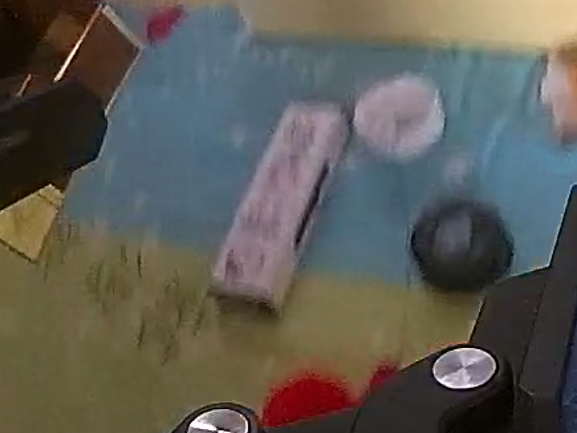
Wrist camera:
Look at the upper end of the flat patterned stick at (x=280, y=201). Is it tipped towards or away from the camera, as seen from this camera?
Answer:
away
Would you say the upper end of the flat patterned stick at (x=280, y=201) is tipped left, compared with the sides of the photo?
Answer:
no
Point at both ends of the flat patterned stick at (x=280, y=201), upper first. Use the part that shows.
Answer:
(x=323, y=97) and (x=241, y=307)
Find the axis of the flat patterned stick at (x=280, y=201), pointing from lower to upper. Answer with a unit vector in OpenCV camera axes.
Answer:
x=0.34, y=-0.83, z=0.44
